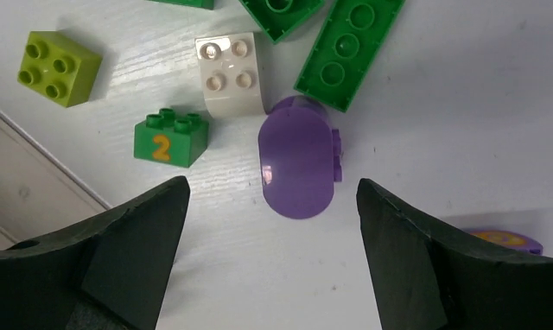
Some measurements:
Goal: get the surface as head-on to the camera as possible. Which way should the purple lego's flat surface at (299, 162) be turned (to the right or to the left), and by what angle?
turn it to the right by 3 deg
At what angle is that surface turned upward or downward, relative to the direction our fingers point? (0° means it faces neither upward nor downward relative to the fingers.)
upward by 34 deg
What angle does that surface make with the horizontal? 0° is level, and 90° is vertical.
2 deg
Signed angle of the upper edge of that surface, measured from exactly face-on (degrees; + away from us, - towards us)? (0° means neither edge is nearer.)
-19
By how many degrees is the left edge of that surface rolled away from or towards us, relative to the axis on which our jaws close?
away from us by 5 deg
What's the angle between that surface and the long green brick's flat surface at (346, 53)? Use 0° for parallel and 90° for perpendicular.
3 deg
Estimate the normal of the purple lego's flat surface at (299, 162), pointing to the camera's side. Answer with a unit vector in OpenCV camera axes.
[-0.12, 0.33, -0.94]
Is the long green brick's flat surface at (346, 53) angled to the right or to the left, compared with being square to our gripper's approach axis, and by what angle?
to the left by 10 deg
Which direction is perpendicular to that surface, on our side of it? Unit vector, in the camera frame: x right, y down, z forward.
[-0.17, 0.34, -0.92]
